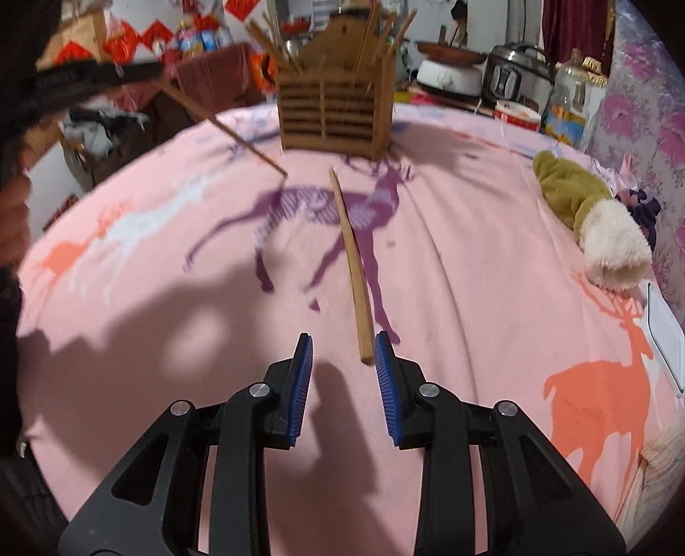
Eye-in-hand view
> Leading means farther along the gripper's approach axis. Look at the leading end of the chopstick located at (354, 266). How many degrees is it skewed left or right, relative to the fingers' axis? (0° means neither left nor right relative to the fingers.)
8° left
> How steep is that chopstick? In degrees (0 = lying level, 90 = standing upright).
1°
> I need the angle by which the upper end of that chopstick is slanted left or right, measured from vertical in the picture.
11° left
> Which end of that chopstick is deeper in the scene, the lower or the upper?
upper
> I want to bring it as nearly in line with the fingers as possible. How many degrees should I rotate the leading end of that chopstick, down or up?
turn it 33° down
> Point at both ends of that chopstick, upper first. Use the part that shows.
(333, 167) and (373, 364)
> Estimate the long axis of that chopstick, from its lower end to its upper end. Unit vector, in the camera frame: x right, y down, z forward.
(-0.11, -0.74, 0.66)
